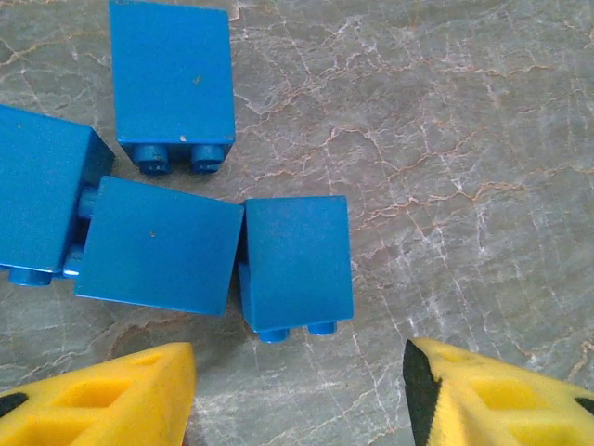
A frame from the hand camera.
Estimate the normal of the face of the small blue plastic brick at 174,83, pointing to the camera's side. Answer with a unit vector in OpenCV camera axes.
x=0.28, y=-0.04, z=-0.96
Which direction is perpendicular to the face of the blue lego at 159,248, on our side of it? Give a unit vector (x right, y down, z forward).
x=0.29, y=-0.01, z=-0.96
